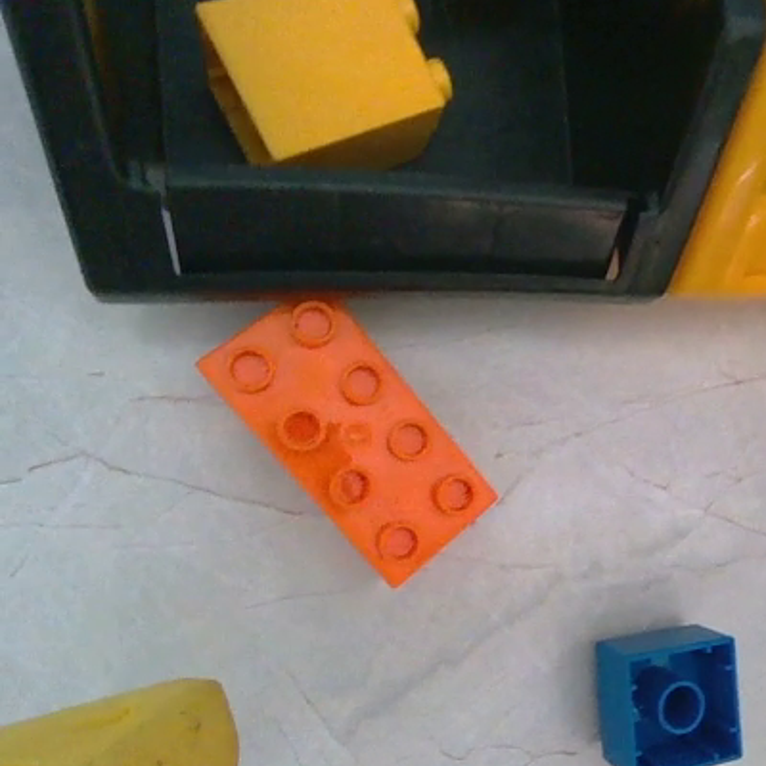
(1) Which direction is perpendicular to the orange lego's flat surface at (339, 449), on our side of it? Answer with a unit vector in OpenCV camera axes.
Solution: (0.12, -0.11, -0.99)
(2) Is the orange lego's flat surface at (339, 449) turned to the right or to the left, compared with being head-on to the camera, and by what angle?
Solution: 4 deg to the right.
